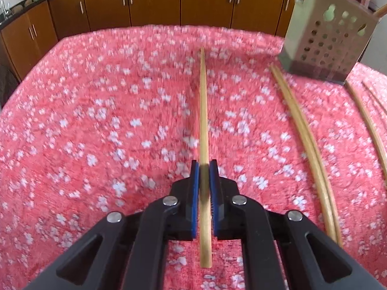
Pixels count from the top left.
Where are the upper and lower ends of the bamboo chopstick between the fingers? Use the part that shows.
(202,47) and (205,267)
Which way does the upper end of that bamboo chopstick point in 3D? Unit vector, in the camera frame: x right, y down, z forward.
x=0.02, y=-0.85, z=0.53
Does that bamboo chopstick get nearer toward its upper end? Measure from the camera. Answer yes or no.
No.
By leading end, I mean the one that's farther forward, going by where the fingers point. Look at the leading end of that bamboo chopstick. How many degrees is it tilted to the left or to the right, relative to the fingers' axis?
0°.
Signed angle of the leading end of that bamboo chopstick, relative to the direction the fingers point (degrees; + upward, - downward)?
35
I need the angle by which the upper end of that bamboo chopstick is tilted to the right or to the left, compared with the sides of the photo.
1° to the left.
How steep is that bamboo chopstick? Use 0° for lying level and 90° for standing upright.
1°.
